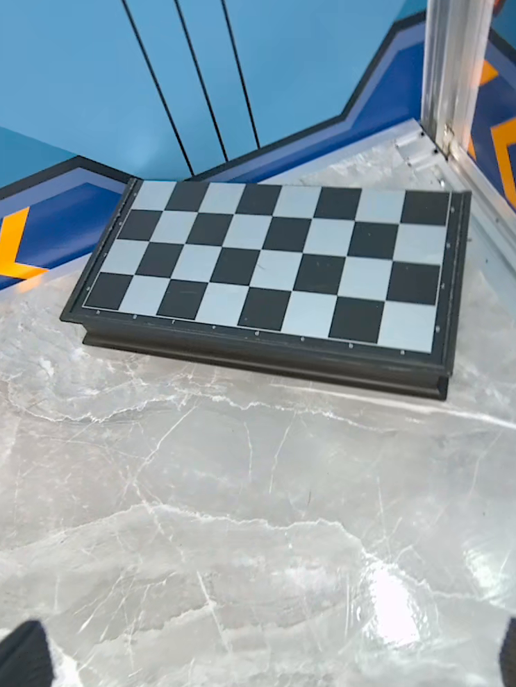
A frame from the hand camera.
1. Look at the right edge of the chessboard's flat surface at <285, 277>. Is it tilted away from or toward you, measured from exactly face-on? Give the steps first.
Normal (right, down, forward): [-0.23, -0.52, -0.82]
Result: Toward.
